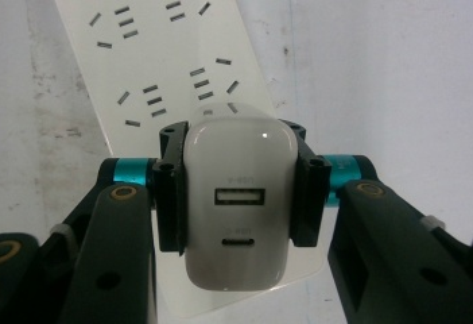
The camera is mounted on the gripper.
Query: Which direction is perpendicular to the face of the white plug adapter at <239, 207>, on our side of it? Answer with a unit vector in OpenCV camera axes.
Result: [0.09, 0.25, -0.96]
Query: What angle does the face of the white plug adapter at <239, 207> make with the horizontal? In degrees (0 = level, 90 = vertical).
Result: 13°
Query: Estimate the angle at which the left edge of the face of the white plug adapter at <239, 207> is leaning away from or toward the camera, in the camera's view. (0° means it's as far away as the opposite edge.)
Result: 6° toward
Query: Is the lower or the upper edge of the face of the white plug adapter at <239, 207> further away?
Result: lower
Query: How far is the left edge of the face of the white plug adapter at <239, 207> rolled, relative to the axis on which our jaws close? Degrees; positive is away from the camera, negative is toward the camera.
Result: 1
